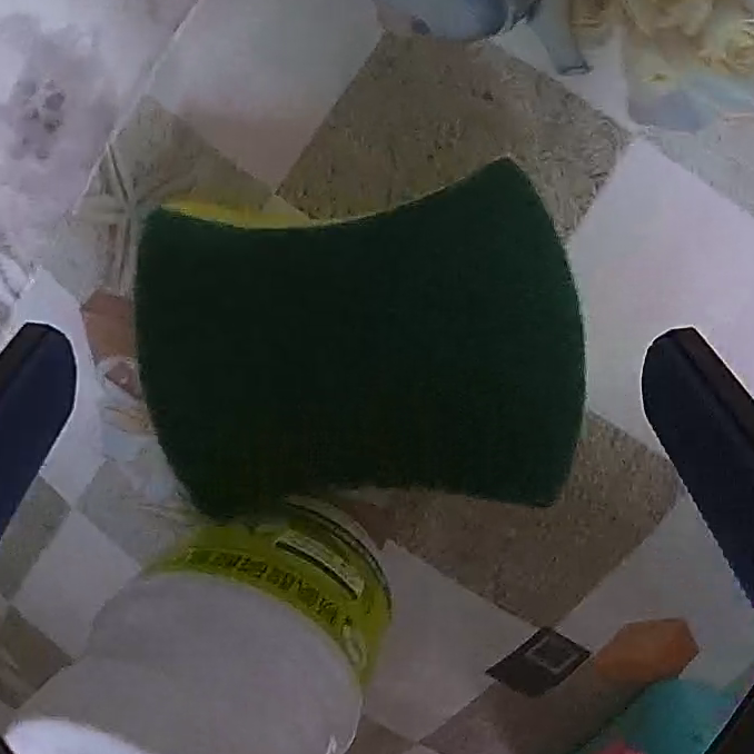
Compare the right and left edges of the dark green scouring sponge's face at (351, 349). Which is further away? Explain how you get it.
Normal (right, down, forward): (-0.18, 0.29, -0.94)
Result: Left.
